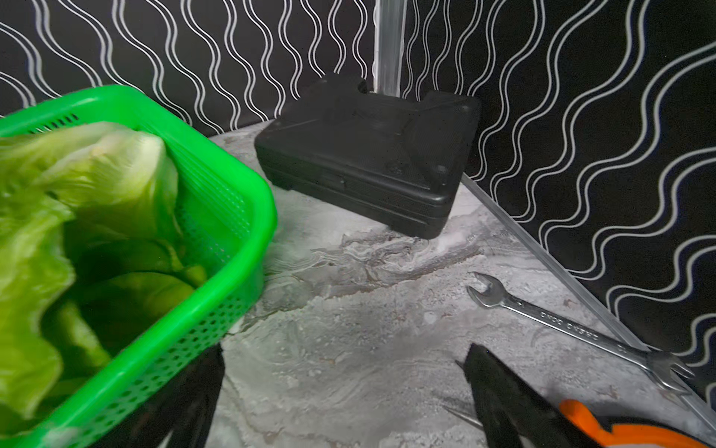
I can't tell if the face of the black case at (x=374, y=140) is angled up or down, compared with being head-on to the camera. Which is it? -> Up
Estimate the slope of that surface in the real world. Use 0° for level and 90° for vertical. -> 2 degrees
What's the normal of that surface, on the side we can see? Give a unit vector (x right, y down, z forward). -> x=-0.05, y=-0.60, z=-0.80
